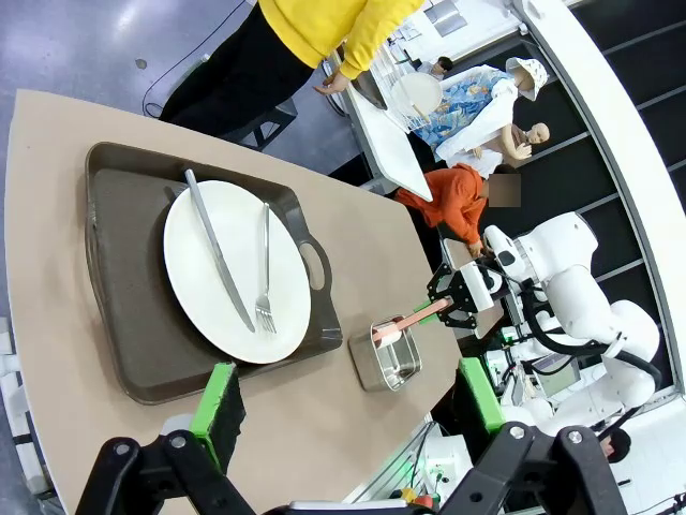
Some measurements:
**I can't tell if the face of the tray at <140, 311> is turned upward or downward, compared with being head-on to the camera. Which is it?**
up

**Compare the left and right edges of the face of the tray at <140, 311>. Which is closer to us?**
left

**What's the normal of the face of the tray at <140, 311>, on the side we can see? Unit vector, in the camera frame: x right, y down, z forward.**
(0.77, -0.36, -0.53)

